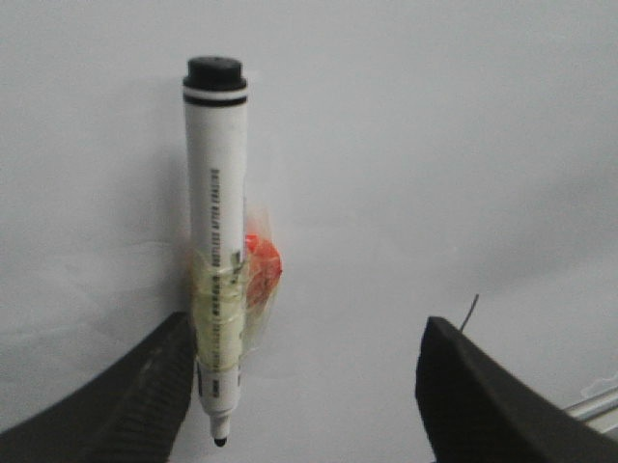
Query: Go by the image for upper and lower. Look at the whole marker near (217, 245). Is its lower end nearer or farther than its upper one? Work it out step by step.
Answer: Ends: lower (223, 445); upper (211, 56)
Axis, upper to lower (right, down, forward): (-0.06, 0.87, 0.49)
Result: Farther.
